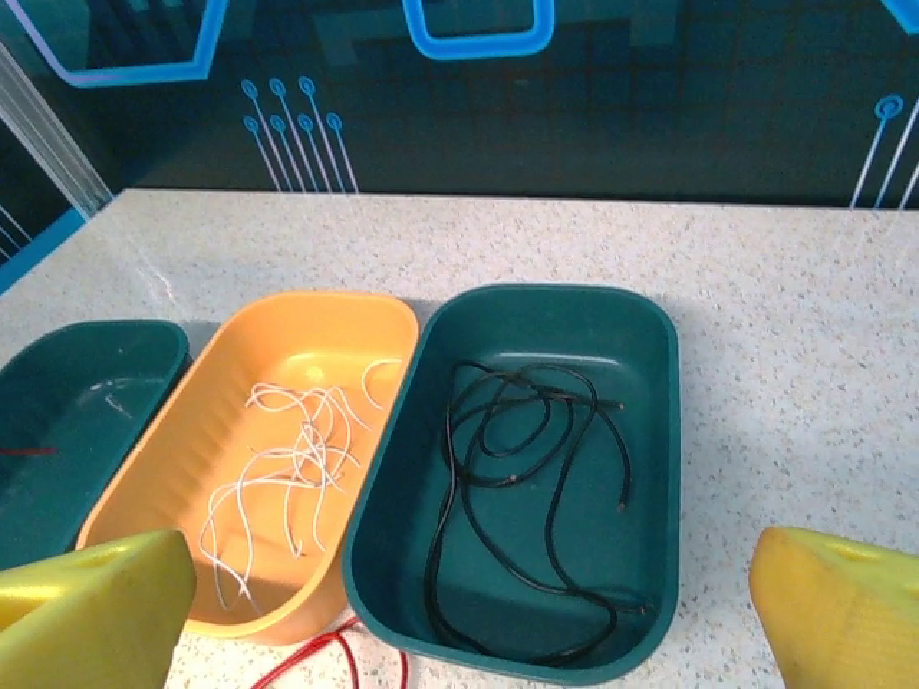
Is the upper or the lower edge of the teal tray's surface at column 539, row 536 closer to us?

Lower

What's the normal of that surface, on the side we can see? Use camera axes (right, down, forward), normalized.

(-0.19, -0.66, -0.72)

